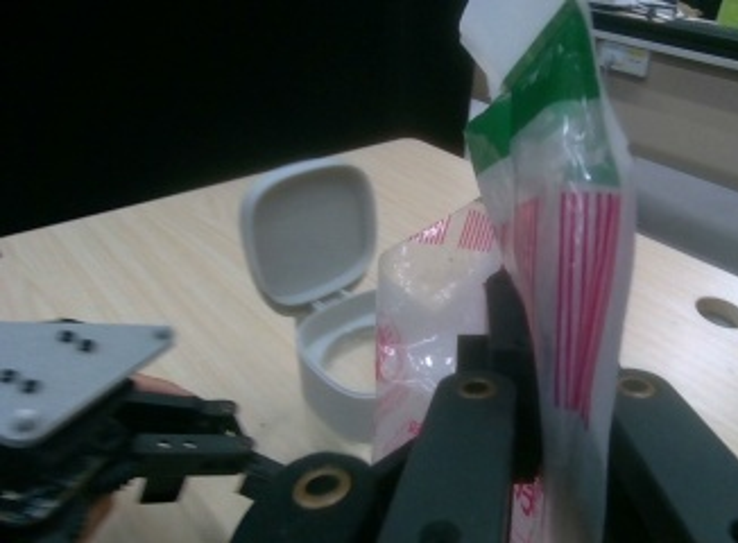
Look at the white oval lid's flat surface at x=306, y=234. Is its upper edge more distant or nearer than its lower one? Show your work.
Normal (right, down, forward): x=0.64, y=0.43, z=-0.63
Result: Nearer
